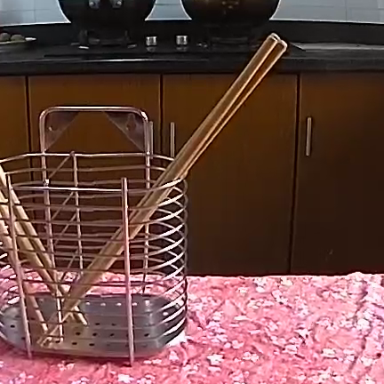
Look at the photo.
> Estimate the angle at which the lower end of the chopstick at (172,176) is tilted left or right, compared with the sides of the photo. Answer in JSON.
{"direction": "left", "degrees": 39}
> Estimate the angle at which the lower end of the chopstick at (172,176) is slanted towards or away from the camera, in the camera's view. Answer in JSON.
{"direction": "away", "degrees": 7}
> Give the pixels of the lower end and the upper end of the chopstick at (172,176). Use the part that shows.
(61,314) and (281,38)
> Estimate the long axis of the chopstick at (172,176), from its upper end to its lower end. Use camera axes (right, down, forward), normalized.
(-0.62, 0.78, 0.11)
